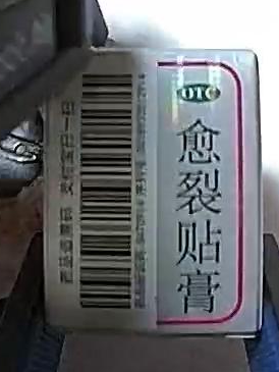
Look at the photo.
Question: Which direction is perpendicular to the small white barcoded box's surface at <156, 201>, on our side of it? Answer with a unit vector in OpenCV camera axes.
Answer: (-0.08, -0.02, -1.00)

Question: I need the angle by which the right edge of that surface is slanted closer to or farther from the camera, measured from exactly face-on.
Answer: 3° closer

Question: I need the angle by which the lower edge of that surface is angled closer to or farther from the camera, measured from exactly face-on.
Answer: 0°

